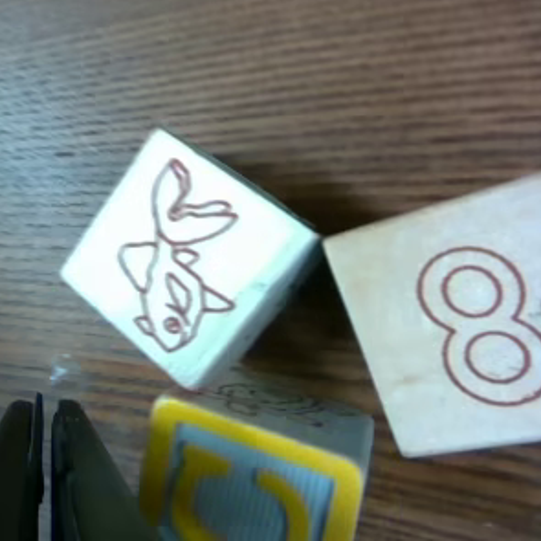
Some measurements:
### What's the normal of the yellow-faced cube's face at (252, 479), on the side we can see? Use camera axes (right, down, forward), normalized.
[-0.18, 0.03, -0.98]

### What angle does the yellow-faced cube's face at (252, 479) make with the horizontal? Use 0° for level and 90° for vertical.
0 degrees

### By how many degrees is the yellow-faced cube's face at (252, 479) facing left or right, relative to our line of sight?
14 degrees left

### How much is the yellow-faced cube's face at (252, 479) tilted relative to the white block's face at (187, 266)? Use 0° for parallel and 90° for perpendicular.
0 degrees

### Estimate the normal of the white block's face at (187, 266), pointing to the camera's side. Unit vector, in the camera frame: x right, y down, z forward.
[-0.18, 0.03, -0.98]

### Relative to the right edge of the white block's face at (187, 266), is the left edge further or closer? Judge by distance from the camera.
further

